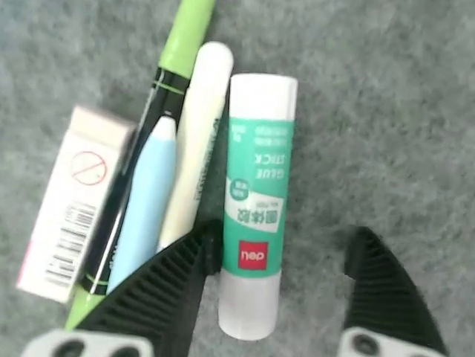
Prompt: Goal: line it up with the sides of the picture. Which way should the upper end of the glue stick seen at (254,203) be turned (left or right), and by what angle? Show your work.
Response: Ends: upper (261,73); lower (246,340)
Result: turn it left by 3 deg

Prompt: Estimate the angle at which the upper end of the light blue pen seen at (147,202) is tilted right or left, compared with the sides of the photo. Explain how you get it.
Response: Ends: upper (169,117); lower (122,295)
Result: right by 15 deg

